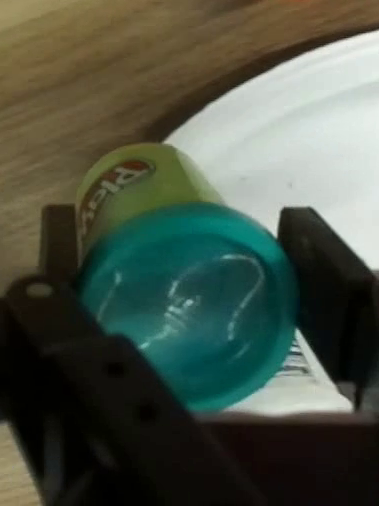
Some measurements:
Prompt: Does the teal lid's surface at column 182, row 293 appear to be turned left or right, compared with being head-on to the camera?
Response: Right.

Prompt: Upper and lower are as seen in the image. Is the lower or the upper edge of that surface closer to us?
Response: Upper.

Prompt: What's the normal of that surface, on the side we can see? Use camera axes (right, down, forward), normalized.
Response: x=0.32, y=0.40, z=-0.86

